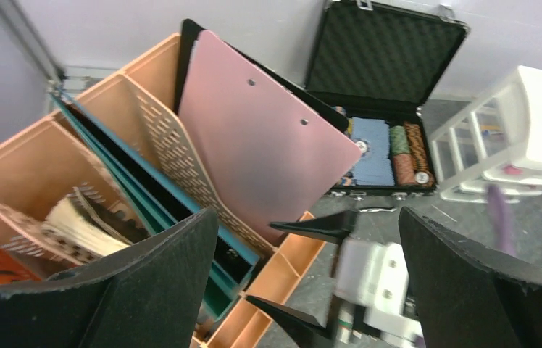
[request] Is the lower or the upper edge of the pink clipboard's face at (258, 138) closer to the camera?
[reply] Upper
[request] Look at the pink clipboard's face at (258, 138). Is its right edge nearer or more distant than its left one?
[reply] Nearer
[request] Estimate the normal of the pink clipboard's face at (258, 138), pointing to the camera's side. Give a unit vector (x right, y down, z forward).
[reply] x=-0.47, y=0.60, z=-0.65
